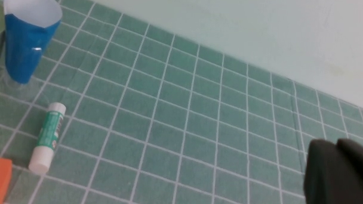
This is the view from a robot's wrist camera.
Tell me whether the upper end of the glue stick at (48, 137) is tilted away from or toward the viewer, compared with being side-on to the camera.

away from the viewer

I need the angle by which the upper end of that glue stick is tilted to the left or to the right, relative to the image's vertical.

to the right by 16 degrees

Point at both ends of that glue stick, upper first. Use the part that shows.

(58, 102) and (37, 173)

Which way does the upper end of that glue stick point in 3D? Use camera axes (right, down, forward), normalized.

(-0.03, -0.76, 0.65)

